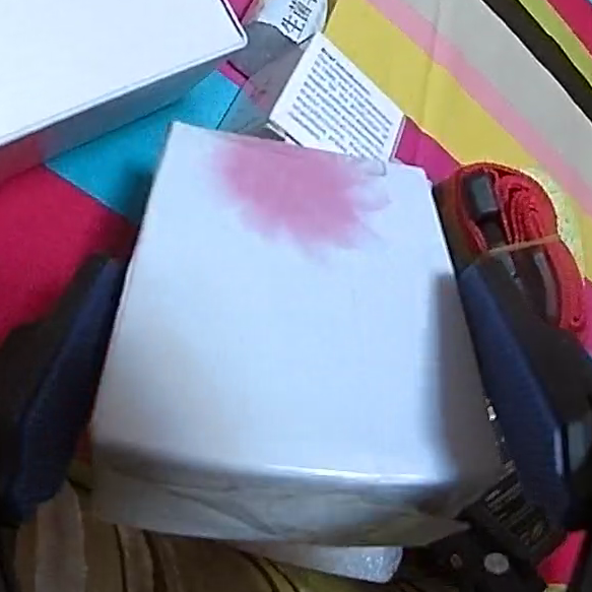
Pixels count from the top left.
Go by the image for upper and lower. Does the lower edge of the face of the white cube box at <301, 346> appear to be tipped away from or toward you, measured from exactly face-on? Toward.
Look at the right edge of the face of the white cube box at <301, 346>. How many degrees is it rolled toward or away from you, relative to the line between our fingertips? Away by 11 degrees.
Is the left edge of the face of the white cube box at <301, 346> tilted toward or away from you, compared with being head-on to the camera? Toward.
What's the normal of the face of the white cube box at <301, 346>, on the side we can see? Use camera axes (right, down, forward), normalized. [0.20, -0.59, -0.78]
